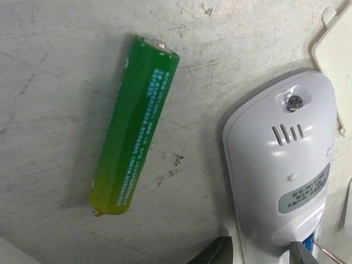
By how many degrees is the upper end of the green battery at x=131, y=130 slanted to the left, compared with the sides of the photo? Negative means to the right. -18
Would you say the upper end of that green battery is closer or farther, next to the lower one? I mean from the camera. Closer.
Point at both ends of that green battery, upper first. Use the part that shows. x=161, y=41 and x=103, y=217
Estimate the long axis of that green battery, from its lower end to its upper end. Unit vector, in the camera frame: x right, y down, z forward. x=0.36, y=-0.89, z=-0.29
